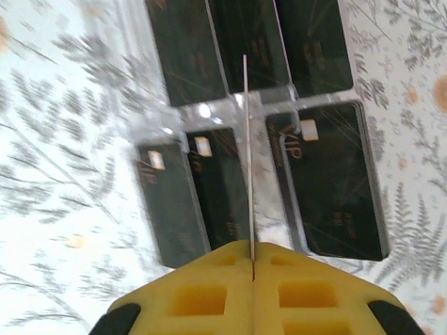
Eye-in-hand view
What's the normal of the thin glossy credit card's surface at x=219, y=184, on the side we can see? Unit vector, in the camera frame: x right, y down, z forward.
x=-0.50, y=0.27, z=-0.82
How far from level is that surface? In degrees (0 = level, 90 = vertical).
53°.
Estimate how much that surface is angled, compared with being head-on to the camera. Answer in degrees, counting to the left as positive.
33
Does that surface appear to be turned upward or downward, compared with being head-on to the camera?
Down.
